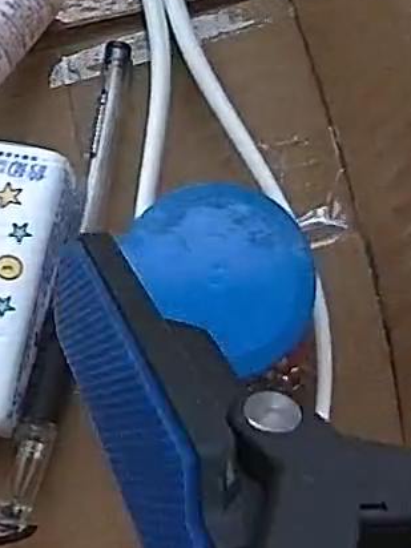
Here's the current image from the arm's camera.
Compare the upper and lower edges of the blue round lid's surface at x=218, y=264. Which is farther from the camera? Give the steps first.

Normal (right, down, forward): x=0.09, y=-0.35, z=-0.93
Result: the upper edge

